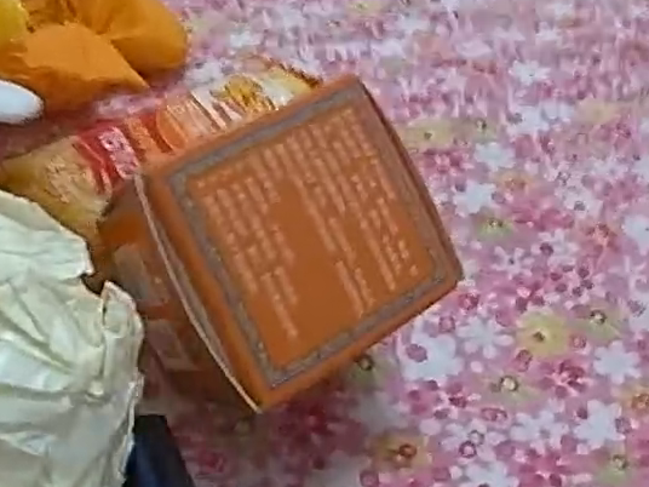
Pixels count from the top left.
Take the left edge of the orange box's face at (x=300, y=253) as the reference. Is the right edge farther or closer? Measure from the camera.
farther
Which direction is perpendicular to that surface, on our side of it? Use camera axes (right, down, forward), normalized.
(0.44, -0.18, -0.88)
